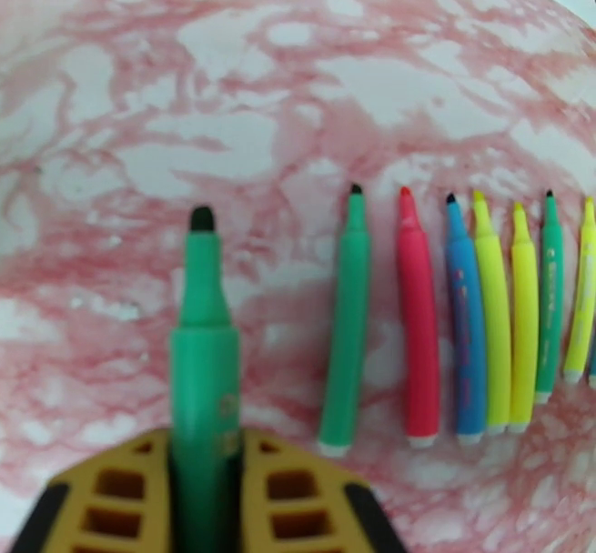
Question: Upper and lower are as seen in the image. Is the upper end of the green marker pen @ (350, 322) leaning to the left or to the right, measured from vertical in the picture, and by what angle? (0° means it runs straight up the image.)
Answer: to the right by 5°

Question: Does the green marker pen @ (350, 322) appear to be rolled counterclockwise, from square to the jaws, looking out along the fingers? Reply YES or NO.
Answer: NO

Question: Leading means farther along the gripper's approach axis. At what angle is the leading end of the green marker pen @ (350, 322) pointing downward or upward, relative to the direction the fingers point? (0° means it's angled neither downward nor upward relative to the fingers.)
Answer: upward by 49°

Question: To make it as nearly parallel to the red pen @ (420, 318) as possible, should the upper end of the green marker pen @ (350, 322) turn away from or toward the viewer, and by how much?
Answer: turn it toward the viewer by 1°

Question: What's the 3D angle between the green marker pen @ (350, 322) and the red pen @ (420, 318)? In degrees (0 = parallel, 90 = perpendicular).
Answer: 8°

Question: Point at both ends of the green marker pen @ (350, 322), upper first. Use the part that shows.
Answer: (355, 185) and (332, 456)

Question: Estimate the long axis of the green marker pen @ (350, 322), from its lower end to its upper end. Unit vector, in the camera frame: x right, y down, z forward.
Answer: [0.08, -0.97, 0.22]

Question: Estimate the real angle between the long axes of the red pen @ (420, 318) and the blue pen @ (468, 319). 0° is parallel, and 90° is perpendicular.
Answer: 1°

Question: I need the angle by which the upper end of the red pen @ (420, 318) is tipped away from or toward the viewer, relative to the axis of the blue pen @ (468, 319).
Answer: away from the viewer by 1°

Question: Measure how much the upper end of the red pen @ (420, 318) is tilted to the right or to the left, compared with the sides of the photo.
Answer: to the left by 4°

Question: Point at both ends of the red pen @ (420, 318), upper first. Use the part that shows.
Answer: (402, 187) and (420, 447)

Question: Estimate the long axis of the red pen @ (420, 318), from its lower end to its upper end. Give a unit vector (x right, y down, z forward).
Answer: [-0.06, -0.98, 0.21]

